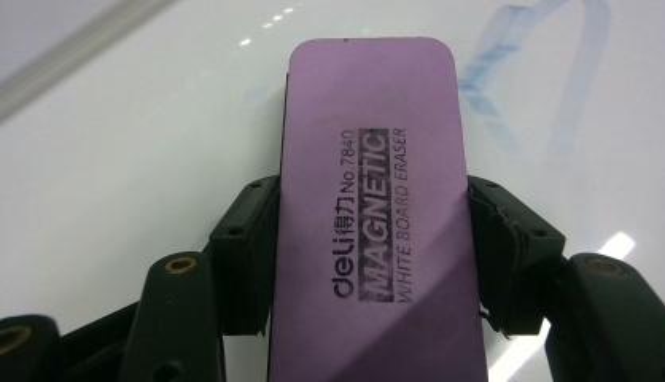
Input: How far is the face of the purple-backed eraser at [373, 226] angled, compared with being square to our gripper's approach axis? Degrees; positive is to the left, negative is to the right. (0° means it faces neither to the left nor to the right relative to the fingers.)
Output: 3
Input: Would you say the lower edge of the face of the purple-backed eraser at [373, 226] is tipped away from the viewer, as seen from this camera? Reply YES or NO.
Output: NO
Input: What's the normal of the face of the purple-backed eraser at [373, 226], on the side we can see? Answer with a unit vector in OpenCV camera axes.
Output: [-0.05, -0.29, -0.95]
